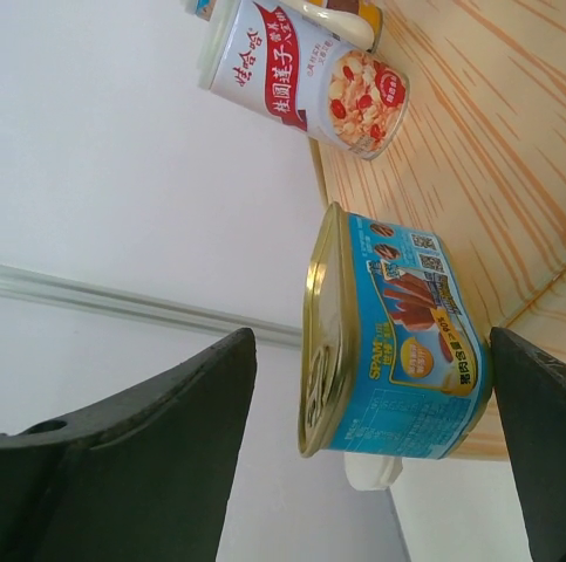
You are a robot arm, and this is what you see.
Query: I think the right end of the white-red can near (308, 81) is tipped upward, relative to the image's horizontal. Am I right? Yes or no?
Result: no
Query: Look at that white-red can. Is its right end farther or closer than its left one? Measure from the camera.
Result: farther
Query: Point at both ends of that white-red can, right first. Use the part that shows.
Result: (399, 125) and (206, 32)
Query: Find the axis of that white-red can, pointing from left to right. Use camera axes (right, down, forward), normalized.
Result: (0.93, 0.25, 0.28)
